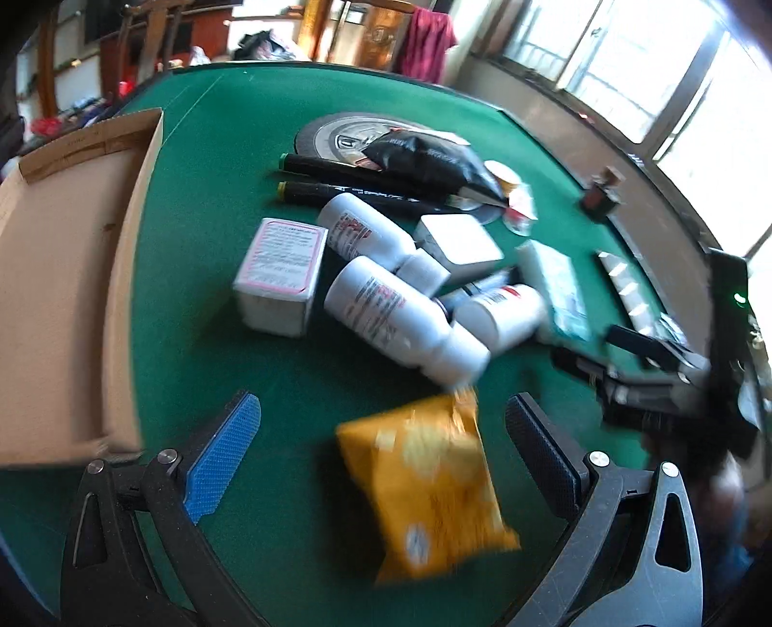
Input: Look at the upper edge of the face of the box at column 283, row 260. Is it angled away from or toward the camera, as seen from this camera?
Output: Away from the camera.
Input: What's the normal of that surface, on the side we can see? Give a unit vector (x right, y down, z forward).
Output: x=0.27, y=-0.51, z=-0.82
